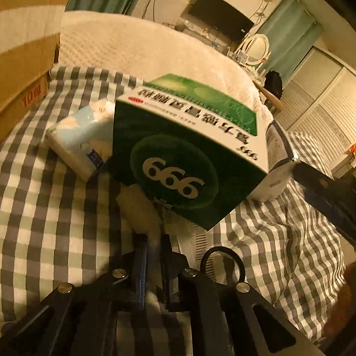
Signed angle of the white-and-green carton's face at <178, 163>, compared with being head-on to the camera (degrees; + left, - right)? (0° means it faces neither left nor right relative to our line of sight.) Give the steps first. Normal (right, down, forward): x=-0.36, y=0.59, z=-0.72
Result: 25
